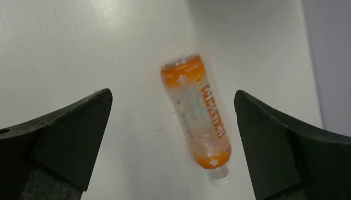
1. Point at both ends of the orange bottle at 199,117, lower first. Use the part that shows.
223,184 and 178,58
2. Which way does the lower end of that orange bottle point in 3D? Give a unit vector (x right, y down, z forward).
[0.34, 0.90, 0.28]
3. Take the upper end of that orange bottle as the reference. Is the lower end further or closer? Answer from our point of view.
further
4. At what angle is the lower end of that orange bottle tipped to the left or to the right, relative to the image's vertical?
right by 20 degrees
